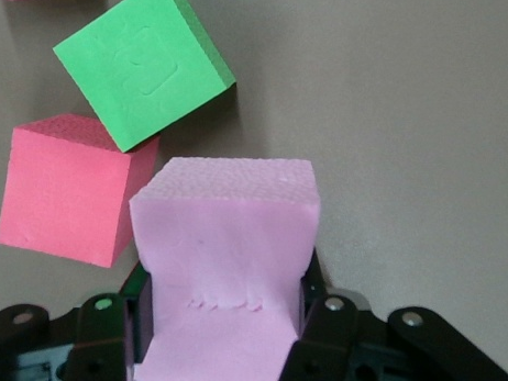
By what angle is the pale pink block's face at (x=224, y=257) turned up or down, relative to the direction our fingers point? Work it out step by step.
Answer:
Normal (right, down, forward): x=-0.03, y=0.33, z=-0.94
Fingers: x=0.01, y=-0.24, z=0.97
Result: down by 5°
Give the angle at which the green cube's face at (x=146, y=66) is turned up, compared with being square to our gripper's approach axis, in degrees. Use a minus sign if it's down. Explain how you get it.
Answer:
Normal (right, down, forward): x=-0.01, y=0.30, z=-0.95
Fingers: x=0.01, y=-0.24, z=0.97
Result: -3
